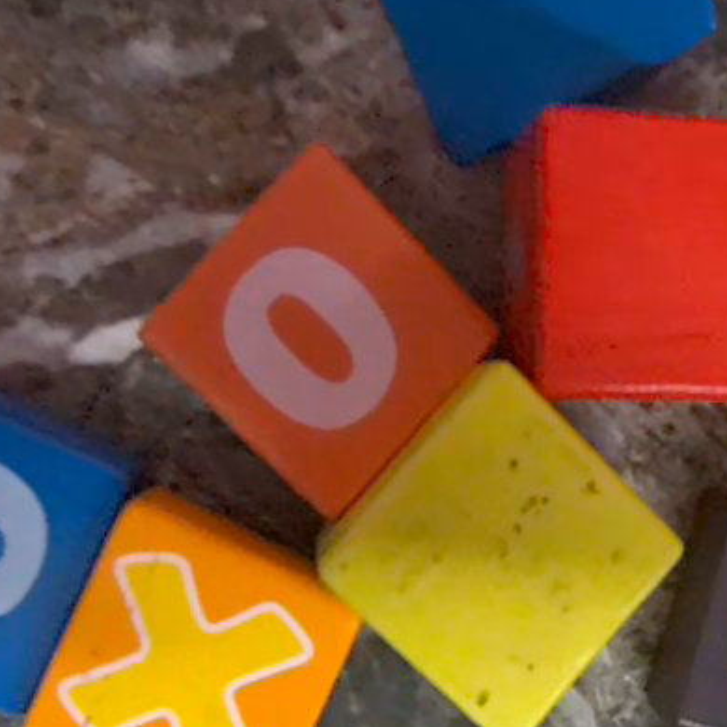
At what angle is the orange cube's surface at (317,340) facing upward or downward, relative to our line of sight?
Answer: 1° upward
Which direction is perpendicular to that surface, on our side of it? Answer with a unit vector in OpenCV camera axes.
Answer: x=0.04, y=-0.01, z=-1.00
